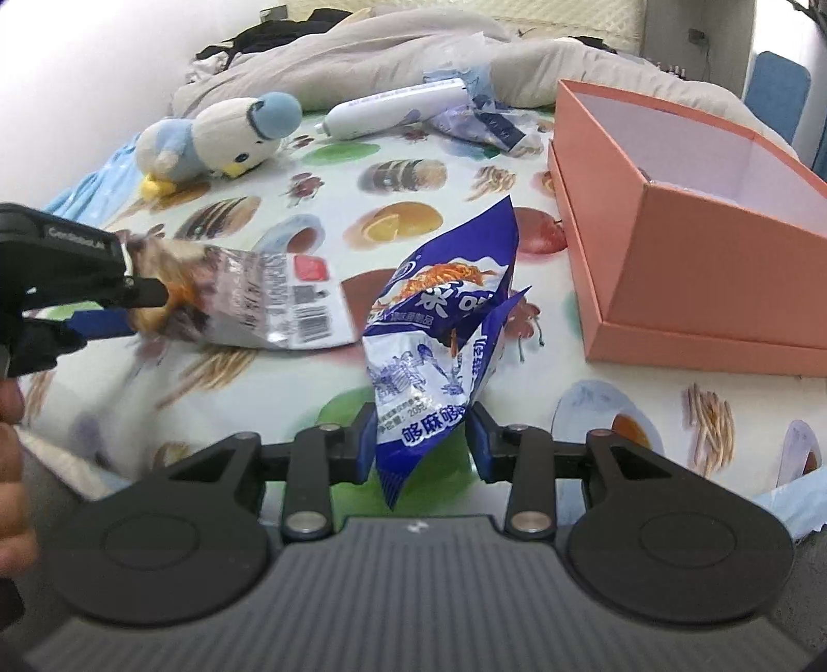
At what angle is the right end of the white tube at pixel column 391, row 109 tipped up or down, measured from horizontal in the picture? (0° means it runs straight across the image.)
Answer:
16 degrees up
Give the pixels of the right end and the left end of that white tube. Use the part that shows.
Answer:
column 467, row 90 and column 317, row 133
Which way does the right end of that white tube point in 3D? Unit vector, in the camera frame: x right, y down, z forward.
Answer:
(0.96, -0.28, -0.06)
